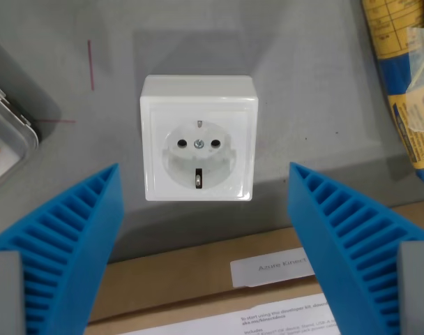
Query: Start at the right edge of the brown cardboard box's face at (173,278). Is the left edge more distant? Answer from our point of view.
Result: Yep.
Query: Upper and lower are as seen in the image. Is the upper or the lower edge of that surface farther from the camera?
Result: The upper edge.
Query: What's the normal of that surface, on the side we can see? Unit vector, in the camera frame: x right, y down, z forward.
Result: x=-0.23, y=-0.91, z=-0.36
